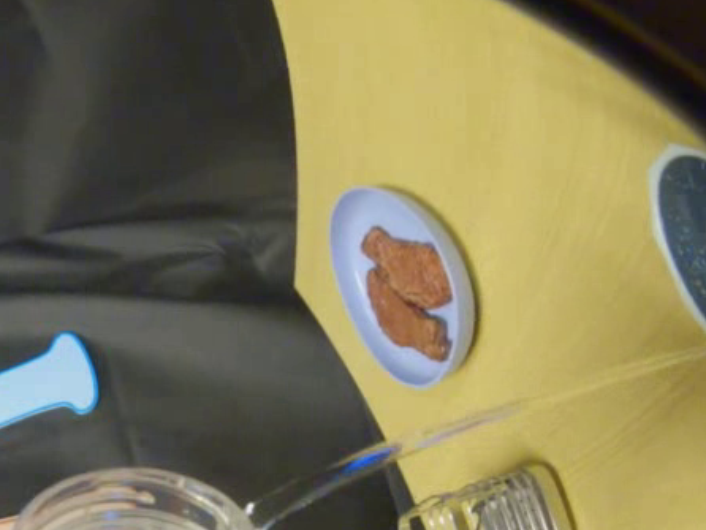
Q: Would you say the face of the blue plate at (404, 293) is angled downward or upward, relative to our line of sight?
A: Downward
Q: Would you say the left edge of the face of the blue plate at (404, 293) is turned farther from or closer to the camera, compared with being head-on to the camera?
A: Farther from the camera
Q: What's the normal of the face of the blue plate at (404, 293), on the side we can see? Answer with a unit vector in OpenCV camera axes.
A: [-0.90, 0.14, -0.41]
